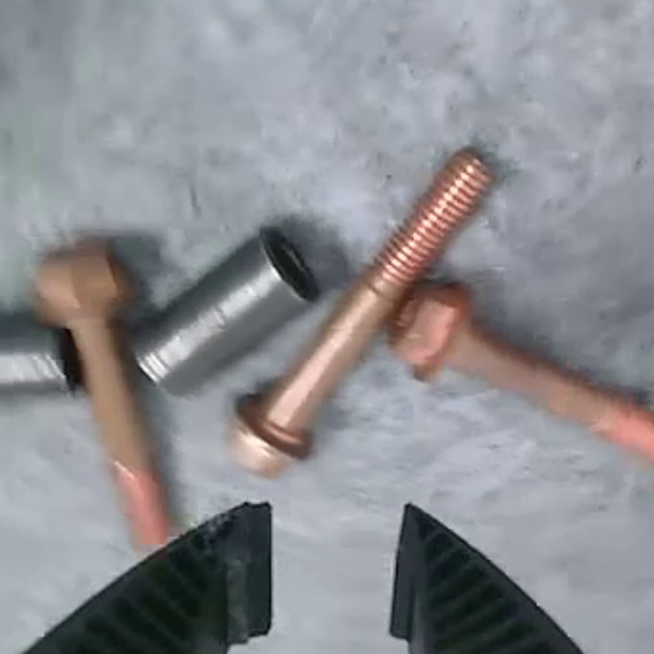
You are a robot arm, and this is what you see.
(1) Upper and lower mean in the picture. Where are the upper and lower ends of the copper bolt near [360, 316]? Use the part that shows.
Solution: [482, 159] and [243, 467]
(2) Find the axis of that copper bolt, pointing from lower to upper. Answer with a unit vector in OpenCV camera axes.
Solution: [0.59, -0.76, -0.27]
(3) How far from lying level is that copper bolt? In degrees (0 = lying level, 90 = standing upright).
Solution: 5°
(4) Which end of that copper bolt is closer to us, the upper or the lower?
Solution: upper
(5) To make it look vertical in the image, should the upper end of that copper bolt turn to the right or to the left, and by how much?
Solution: turn it 38° left
